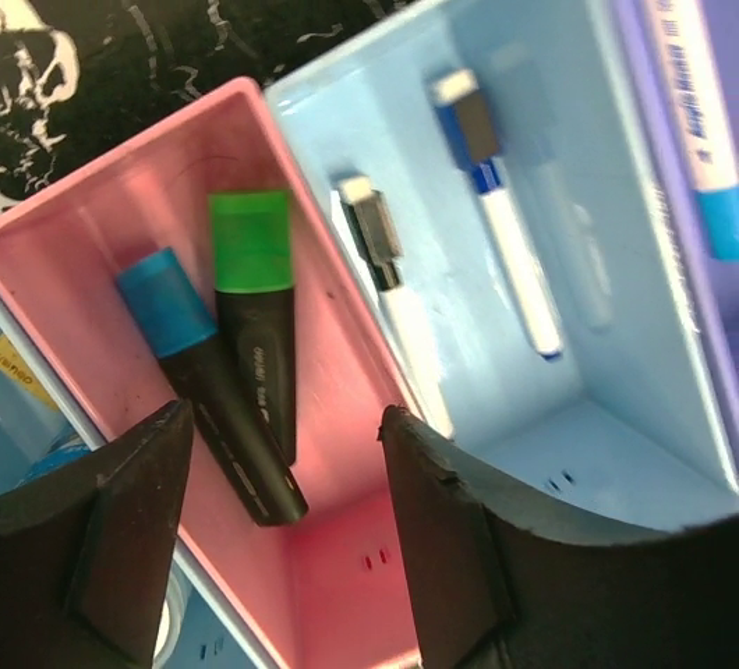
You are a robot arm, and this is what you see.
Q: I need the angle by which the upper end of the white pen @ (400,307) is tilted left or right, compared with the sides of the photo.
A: Left by 20°
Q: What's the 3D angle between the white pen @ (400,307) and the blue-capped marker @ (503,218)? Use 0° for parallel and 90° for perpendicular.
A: 6°
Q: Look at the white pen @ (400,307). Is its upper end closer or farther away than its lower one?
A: Closer
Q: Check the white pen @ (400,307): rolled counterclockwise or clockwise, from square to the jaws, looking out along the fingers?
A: Counterclockwise
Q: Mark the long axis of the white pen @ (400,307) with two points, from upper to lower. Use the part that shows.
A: (352,176) and (447,439)
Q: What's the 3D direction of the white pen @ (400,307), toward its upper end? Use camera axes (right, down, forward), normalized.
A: [-0.33, -0.84, -0.44]
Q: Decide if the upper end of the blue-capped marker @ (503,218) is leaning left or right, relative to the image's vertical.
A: Left
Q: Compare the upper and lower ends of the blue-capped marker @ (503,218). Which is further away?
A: Lower
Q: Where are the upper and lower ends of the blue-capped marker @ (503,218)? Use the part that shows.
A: (447,76) and (556,356)
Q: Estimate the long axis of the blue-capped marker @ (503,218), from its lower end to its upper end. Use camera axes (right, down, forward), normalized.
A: [-0.43, -0.79, -0.43]
